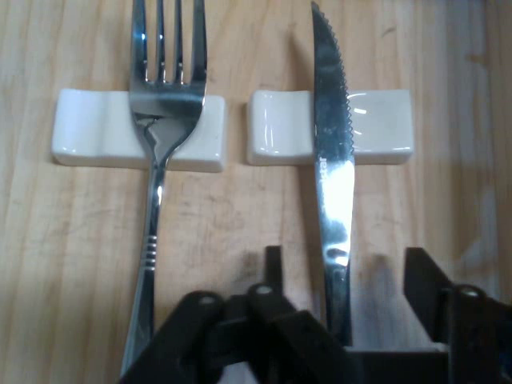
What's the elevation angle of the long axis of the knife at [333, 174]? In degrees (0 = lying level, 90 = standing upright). 4°
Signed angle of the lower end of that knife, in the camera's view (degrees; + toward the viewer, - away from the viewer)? 12
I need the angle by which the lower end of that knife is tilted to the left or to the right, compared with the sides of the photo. to the right by 2°
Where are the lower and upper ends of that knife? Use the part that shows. [339, 344] and [328, 1]
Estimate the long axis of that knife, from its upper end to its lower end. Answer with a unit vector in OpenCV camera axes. [0.01, 0.99, -0.16]
